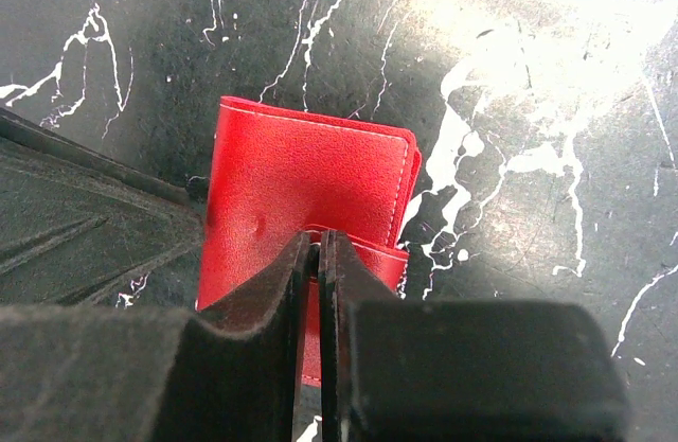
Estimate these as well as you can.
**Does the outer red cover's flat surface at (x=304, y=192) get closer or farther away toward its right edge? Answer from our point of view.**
Closer

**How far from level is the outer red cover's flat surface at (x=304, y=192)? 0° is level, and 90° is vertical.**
1°

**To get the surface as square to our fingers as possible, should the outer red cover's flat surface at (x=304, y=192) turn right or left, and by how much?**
Turn it 14° right

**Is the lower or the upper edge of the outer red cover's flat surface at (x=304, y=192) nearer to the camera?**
Upper

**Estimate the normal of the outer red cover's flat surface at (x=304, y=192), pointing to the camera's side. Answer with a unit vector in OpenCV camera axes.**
[-0.18, 0.32, -0.93]

